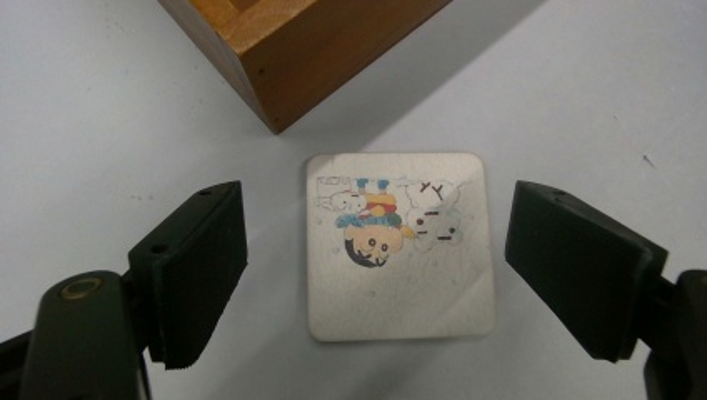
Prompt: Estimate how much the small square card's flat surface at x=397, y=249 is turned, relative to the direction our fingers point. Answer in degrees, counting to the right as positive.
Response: 3

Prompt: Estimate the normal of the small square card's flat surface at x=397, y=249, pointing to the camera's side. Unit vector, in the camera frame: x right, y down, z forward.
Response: [0.04, -0.13, -0.99]

